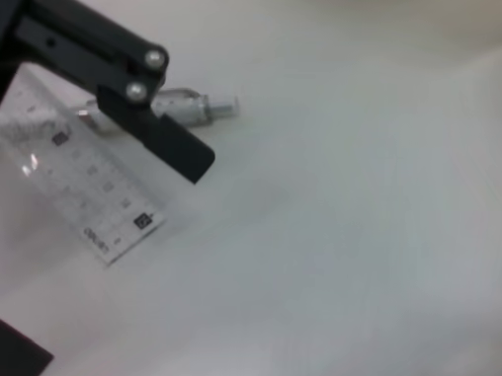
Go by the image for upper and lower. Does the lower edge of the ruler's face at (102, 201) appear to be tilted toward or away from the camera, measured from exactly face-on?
toward

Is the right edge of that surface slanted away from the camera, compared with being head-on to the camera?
no

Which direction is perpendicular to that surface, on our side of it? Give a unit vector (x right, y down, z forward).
(-0.22, -0.58, -0.78)

